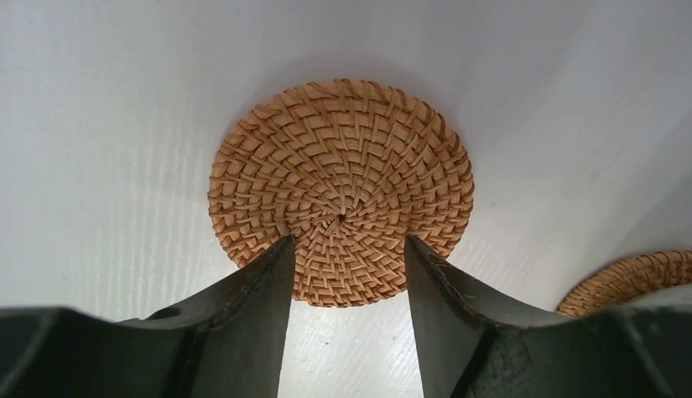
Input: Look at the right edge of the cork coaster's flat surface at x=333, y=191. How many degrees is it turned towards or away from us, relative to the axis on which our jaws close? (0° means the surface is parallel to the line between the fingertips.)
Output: Away by 4°.
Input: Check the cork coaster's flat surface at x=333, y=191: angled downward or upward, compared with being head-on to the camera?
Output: Down.
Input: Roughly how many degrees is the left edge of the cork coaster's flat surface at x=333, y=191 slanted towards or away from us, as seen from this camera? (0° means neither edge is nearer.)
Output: Towards by 1°.
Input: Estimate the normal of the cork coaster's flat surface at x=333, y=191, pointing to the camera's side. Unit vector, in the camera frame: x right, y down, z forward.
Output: [0.05, 0.47, -0.88]
